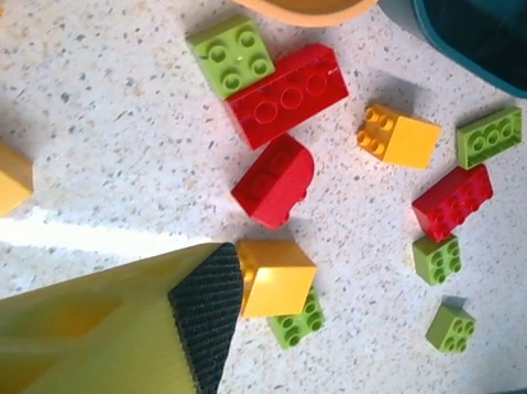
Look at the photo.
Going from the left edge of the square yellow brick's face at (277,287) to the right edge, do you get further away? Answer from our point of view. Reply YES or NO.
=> YES
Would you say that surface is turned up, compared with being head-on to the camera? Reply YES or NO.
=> NO
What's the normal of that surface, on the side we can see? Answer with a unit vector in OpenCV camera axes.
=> (0.37, 0.41, -0.83)
